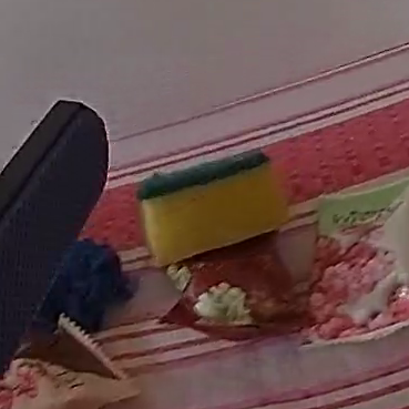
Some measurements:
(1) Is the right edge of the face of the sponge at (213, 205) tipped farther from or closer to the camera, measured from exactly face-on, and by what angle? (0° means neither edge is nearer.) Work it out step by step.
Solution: Normal (right, down, forward): (0.07, 0.03, -1.00)
Result: farther by 5°
